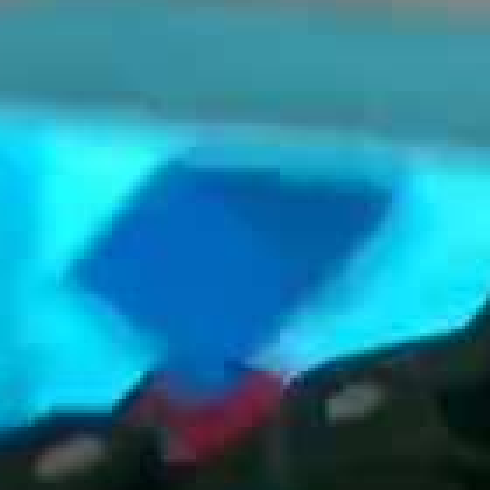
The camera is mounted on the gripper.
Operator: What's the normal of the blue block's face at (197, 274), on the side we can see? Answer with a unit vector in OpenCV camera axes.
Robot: [-0.43, 0.44, -0.79]
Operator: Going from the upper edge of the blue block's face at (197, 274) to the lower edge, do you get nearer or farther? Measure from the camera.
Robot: Farther.
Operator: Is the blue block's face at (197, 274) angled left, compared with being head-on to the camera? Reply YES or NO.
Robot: YES
